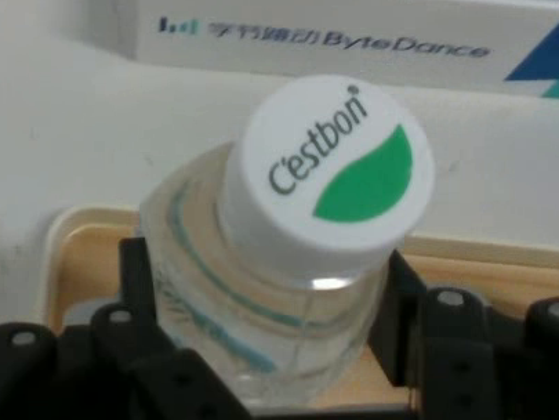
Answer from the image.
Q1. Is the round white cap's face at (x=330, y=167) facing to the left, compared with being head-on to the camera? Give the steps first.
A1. Normal (right, down, forward): (0.18, -0.34, -0.92)
Result: no

